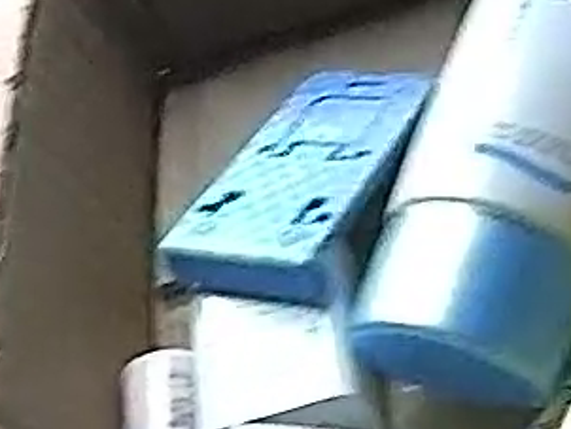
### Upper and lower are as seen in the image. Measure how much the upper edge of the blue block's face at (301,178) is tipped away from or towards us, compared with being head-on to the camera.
Away by 57 degrees.

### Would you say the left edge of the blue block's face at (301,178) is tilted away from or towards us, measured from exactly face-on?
Away.

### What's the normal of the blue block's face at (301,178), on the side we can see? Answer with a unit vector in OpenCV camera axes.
x=-0.23, y=-0.80, z=-0.55

